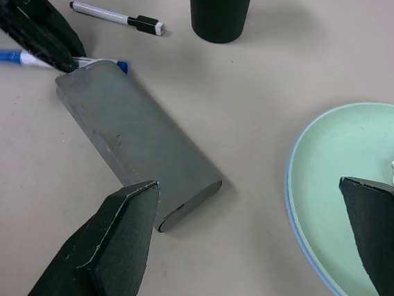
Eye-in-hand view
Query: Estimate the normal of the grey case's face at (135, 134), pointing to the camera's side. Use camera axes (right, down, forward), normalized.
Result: (0.08, -0.52, -0.85)
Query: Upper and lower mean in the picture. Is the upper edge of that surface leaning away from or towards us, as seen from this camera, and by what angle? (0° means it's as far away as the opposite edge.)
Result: away by 35 deg
